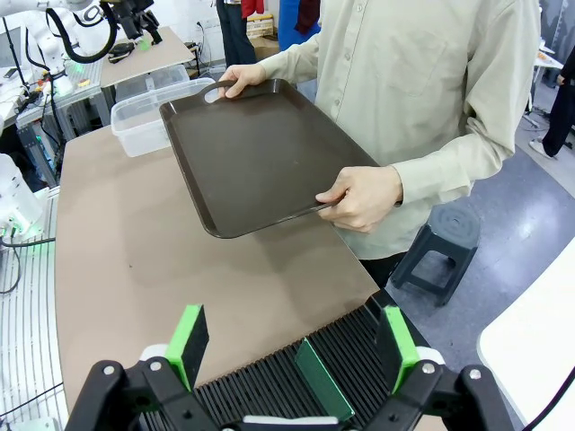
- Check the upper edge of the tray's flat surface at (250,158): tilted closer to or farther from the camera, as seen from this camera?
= Farther.
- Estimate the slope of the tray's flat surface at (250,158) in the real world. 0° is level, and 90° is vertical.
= 4°.
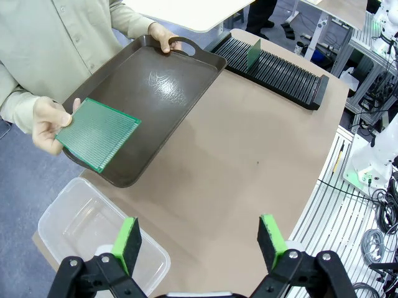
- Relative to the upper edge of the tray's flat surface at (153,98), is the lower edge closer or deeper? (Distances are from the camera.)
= Closer.
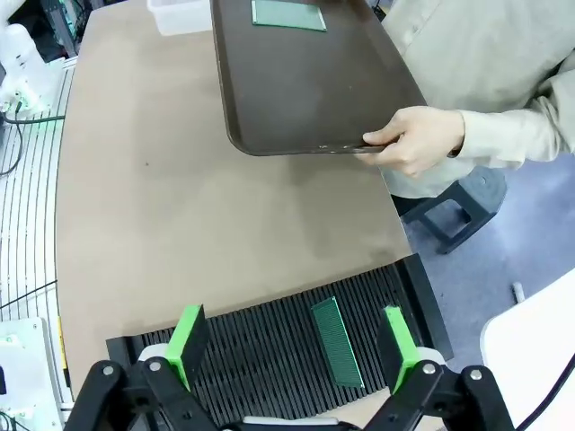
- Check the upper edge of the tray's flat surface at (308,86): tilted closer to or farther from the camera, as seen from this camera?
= Farther.
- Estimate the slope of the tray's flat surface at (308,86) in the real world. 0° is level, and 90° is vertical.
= 6°.
